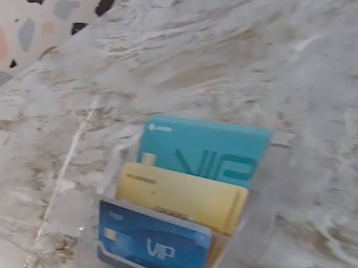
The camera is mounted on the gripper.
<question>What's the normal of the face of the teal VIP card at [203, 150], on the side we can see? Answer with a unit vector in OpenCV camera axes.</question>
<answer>(-0.44, -0.07, -0.89)</answer>
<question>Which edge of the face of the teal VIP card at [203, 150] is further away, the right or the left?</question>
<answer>left</answer>
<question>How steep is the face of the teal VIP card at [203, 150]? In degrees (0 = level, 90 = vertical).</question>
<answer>48°</answer>
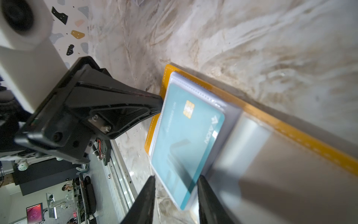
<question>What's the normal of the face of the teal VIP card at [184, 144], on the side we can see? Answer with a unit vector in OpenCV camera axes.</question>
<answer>(-0.70, 0.07, -0.71)</answer>
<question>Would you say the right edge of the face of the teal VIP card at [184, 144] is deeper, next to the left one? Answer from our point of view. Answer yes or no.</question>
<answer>no</answer>
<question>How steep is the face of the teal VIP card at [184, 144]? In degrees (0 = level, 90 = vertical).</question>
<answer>2°</answer>
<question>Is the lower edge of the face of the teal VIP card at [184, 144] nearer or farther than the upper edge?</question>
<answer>farther</answer>
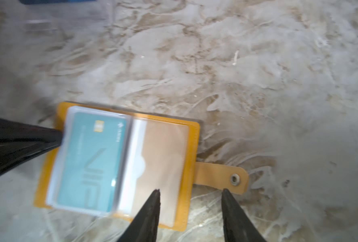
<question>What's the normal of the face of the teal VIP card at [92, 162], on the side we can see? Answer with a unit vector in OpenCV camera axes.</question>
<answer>(0.02, -0.07, -1.00)</answer>
